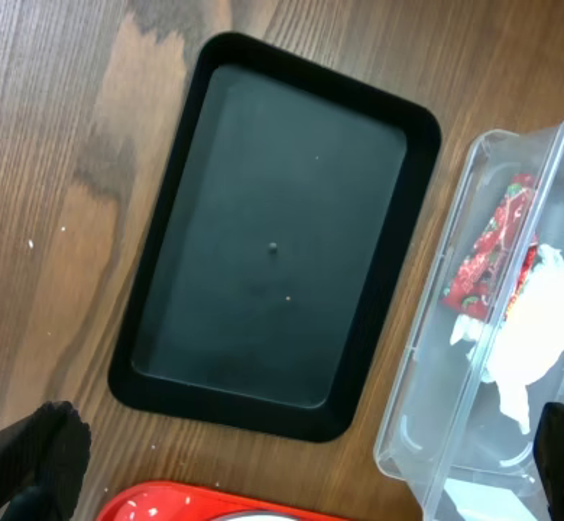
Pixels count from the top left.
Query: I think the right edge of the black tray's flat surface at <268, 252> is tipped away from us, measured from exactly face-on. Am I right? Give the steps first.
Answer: Normal (right, down, forward): (0.17, 0.13, -0.98)
Result: yep
